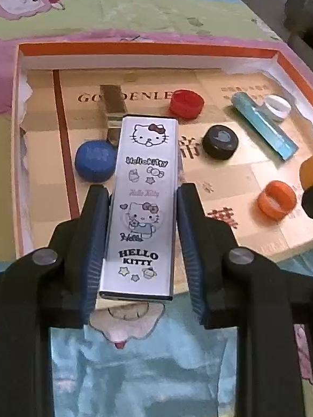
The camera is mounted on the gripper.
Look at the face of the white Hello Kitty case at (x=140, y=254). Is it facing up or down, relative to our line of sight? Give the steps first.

Normal (right, down, forward): (0.16, -0.31, -0.94)
Result: Up

